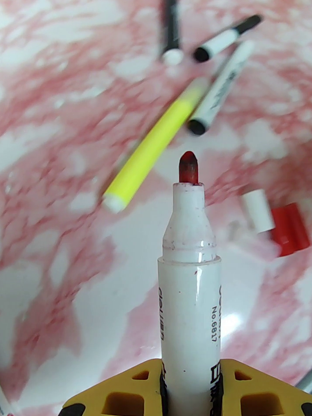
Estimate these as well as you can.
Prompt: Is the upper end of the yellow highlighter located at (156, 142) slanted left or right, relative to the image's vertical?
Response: Right.

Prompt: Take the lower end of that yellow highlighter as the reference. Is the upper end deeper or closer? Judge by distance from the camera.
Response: Deeper.

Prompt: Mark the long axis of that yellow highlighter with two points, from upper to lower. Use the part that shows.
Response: (206, 78) and (109, 209)

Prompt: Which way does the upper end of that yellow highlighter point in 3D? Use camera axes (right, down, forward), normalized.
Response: x=0.48, y=-0.79, z=0.39

